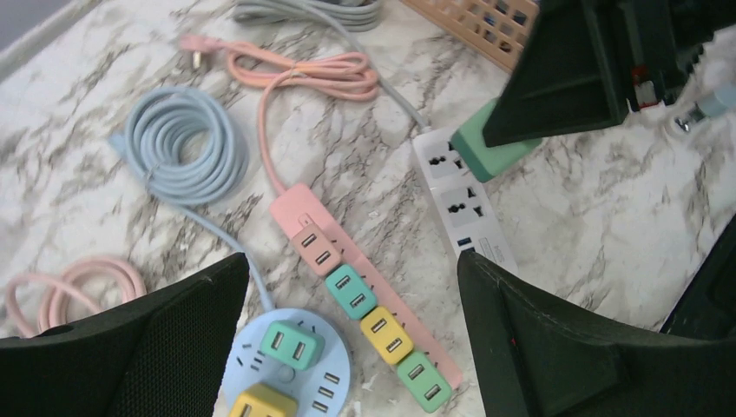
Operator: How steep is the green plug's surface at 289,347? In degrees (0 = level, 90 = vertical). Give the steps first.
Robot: Normal (right, down, forward): [-0.01, -0.29, -0.96]
Up: [-0.03, -0.27, -0.96]
Result: 2 deg
